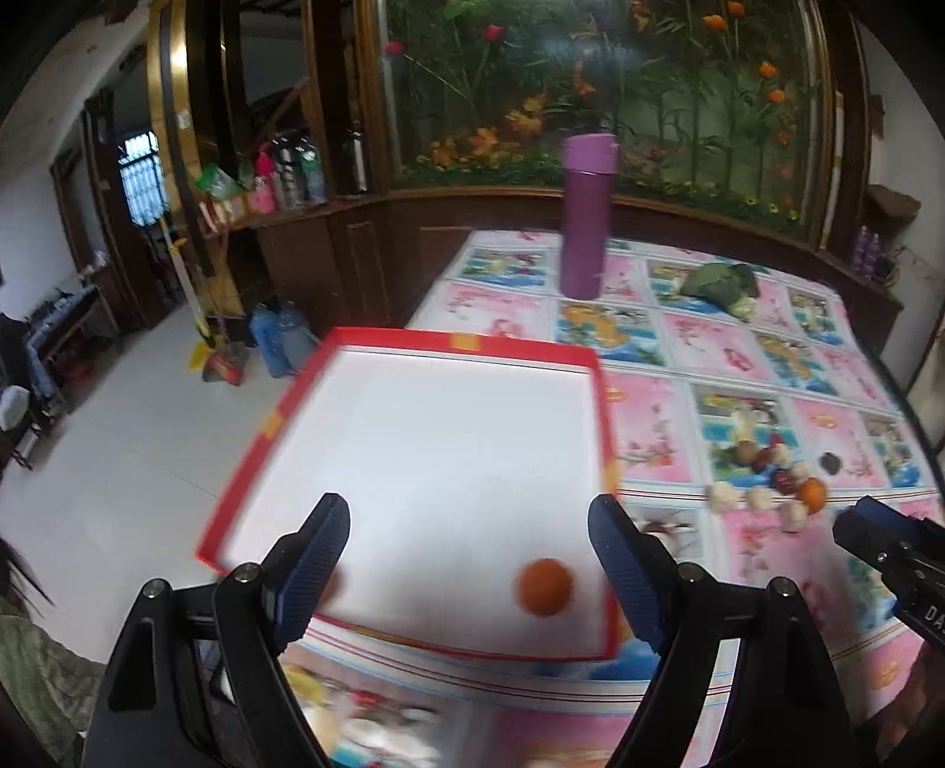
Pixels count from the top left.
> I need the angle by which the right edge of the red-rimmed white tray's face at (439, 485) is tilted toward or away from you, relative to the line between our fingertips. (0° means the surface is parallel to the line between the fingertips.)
2° toward
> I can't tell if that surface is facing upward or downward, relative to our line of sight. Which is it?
up
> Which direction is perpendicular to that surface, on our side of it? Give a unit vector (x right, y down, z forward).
x=-0.01, y=-0.75, z=-0.66
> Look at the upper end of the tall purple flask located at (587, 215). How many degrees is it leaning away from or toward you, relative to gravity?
1° toward
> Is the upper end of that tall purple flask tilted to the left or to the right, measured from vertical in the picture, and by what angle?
4° right
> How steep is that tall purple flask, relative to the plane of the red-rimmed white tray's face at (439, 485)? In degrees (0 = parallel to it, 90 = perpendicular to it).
87°
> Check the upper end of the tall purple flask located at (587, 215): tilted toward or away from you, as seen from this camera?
toward
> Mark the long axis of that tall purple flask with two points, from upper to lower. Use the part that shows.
(590, 131) and (579, 299)
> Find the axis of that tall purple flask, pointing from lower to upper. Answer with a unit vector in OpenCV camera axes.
x=-0.06, y=-0.75, z=-0.66
